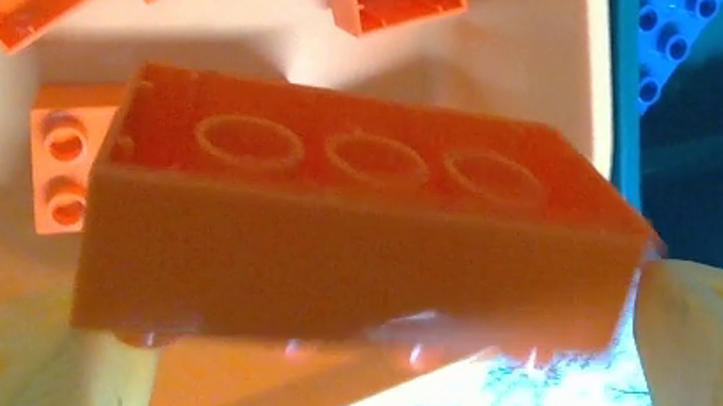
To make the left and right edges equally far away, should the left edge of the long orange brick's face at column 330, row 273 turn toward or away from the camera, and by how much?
Turn it 6 degrees away from the camera.
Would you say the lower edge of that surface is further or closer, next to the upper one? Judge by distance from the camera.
Further.
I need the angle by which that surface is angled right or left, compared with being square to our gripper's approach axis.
9 degrees right.
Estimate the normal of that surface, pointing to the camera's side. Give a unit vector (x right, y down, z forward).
(0.12, 0.49, -0.86)
